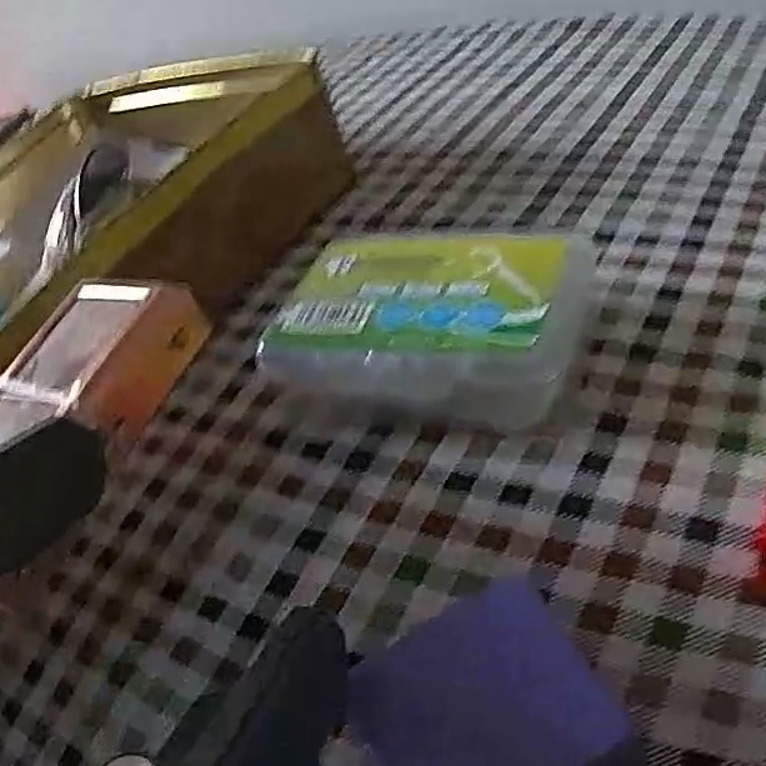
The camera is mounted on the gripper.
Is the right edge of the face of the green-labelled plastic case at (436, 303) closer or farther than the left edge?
Closer.
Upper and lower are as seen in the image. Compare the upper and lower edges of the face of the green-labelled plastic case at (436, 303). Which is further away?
Upper.
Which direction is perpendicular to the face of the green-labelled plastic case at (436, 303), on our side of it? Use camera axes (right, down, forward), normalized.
[-0.31, -0.69, -0.66]
